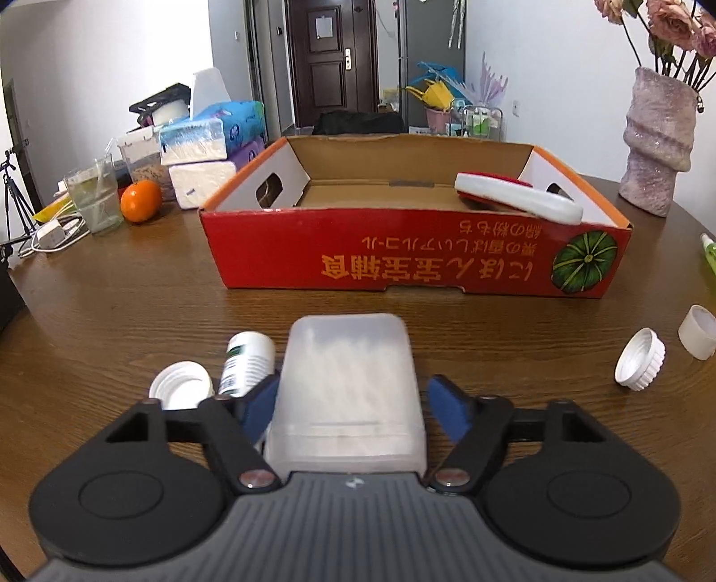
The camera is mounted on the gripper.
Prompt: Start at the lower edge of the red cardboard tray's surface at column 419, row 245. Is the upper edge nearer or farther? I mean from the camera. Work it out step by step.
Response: Normal (right, down, forward): x=-0.09, y=0.67, z=-0.74
Result: Nearer.

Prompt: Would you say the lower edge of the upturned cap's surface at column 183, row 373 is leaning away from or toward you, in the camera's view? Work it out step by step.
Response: Normal (right, down, forward): x=-0.07, y=-0.71, z=-0.70
Result: Toward me.

